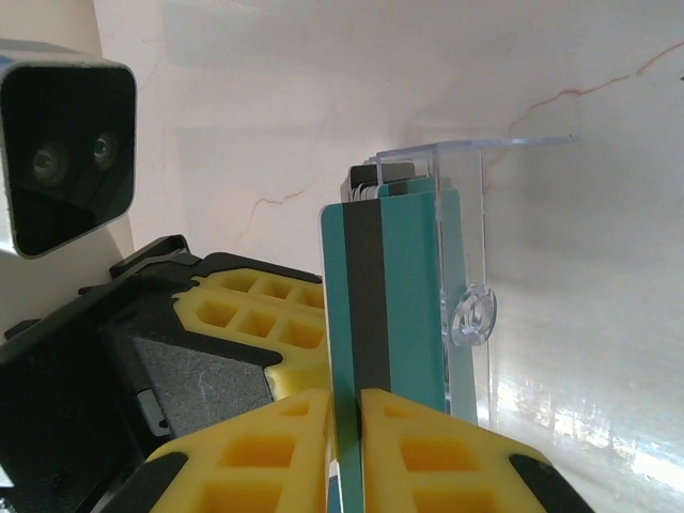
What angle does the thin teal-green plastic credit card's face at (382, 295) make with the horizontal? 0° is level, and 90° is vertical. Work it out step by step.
Normal (right, down, forward): (0.51, 0.15, -0.85)
Up: (-0.74, 0.20, -0.64)
Result: 79 degrees
